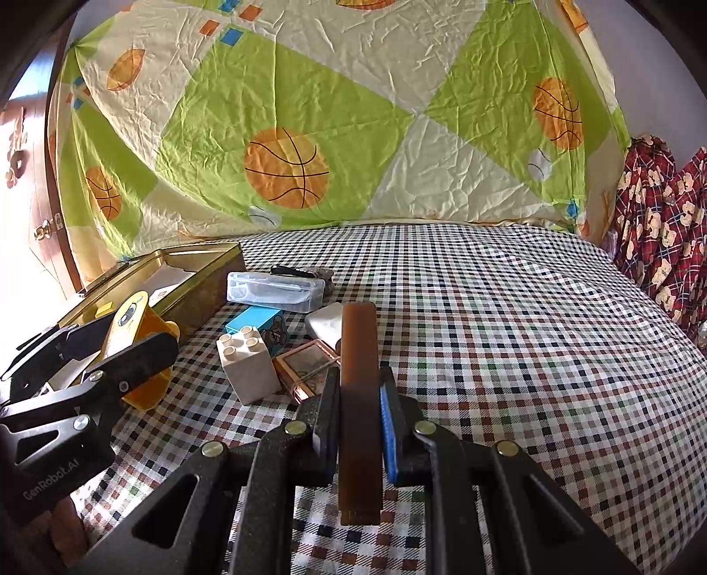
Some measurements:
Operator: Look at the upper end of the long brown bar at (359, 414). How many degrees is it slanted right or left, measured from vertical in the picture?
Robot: Left by 1 deg
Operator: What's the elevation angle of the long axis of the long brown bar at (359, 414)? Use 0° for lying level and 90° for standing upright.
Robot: 24 deg
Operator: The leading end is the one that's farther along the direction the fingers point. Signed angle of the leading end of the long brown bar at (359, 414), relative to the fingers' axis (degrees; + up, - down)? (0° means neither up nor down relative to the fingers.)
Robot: 41
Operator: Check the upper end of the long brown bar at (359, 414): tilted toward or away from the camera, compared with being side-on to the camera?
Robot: Away from the camera
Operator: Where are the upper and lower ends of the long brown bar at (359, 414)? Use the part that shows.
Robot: (357, 302) and (361, 524)
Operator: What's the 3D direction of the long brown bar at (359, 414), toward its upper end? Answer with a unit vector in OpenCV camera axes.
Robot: [-0.01, -0.79, 0.62]
